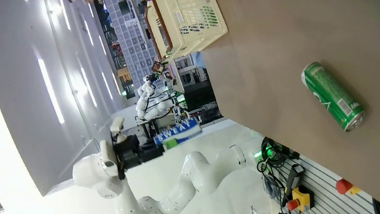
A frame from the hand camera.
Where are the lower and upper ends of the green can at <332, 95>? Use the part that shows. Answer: <357, 125> and <304, 68>
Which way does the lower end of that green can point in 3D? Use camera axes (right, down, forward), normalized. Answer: x=0.35, y=0.65, z=-0.67
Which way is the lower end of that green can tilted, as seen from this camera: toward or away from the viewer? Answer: Toward
